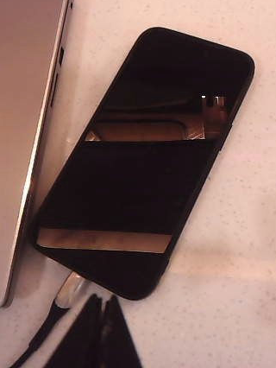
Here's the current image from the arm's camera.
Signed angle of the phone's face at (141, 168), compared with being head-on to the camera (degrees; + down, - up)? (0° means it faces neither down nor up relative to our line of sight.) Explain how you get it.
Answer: Normal (right, down, forward): x=-0.14, y=-0.33, z=-0.94
Result: -21
